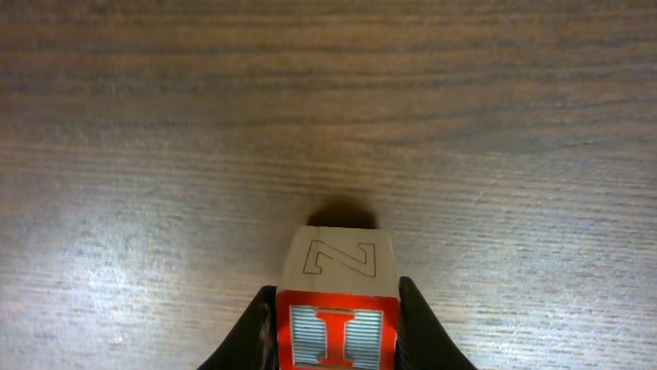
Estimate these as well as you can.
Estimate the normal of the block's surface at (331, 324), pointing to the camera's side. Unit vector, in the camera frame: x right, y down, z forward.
[-0.06, 0.34, -0.94]

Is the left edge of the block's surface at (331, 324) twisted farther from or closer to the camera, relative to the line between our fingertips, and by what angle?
3° farther

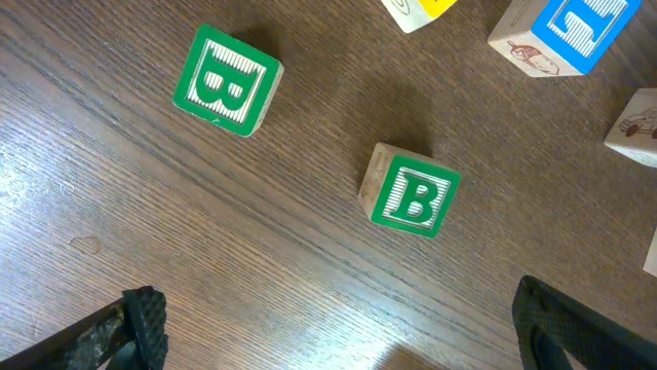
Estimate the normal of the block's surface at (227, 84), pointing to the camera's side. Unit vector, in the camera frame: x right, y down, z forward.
[0.08, 0.27, -0.96]

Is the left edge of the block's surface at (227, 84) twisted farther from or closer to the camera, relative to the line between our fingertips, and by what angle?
5° closer

